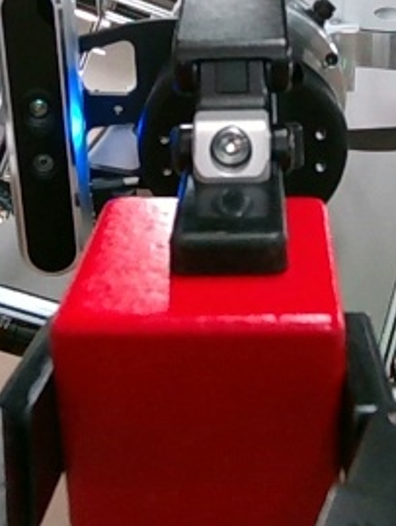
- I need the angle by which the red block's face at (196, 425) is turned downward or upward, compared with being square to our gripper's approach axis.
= 10 degrees down
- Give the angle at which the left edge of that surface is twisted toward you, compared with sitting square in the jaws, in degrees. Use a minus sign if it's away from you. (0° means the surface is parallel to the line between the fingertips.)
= 0
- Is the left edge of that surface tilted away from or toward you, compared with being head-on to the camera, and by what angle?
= 5 degrees away
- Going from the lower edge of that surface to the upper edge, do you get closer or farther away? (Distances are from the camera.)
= closer
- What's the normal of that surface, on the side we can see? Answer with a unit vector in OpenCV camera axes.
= x=-0.07, y=0.49, z=-0.87
